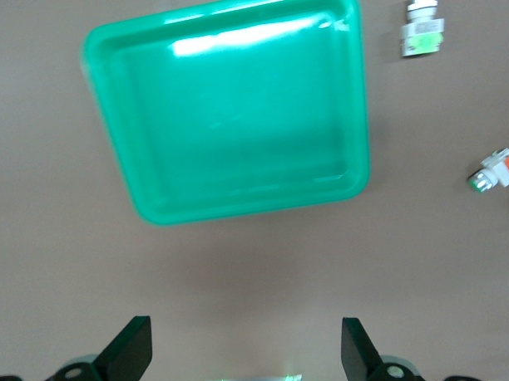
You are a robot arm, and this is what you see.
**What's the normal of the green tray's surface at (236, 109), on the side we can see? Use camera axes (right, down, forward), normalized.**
[-0.06, 0.34, -0.94]

